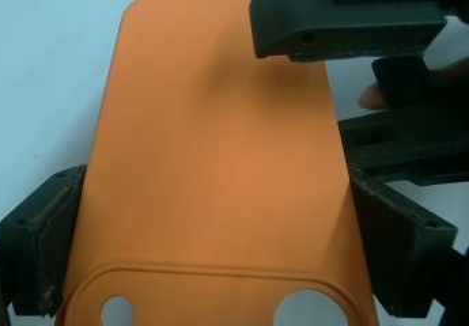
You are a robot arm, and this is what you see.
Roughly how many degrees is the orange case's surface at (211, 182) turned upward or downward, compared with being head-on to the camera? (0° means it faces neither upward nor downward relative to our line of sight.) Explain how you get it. Normal (right, down, forward): x=0.15, y=-0.37, z=-0.92
Result: 18° up
